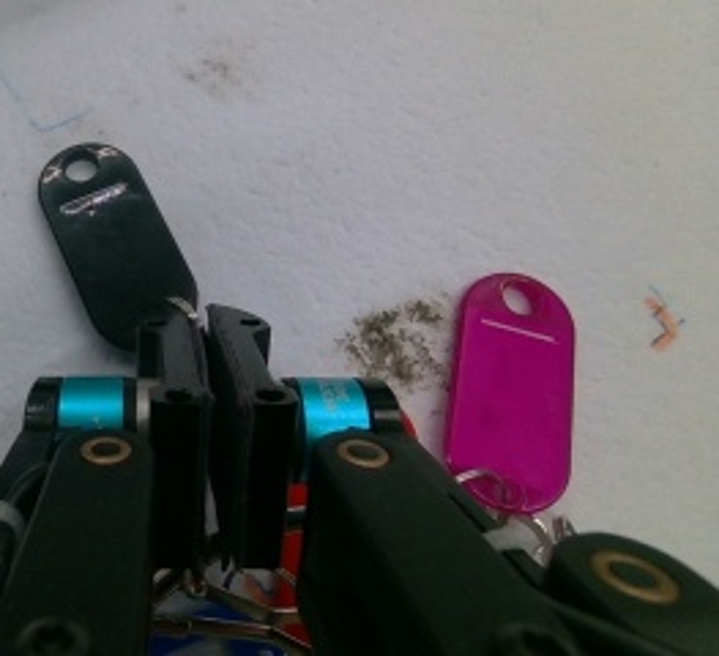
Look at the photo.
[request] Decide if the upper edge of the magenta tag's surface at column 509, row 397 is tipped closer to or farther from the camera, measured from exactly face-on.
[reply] farther
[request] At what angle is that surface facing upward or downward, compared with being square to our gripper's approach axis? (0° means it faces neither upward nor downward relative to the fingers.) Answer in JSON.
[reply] {"direction": "up", "degrees": 40}
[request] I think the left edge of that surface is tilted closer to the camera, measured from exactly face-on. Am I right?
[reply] yes
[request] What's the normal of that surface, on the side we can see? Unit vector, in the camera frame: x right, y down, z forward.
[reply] x=0.32, y=-0.37, z=-0.87
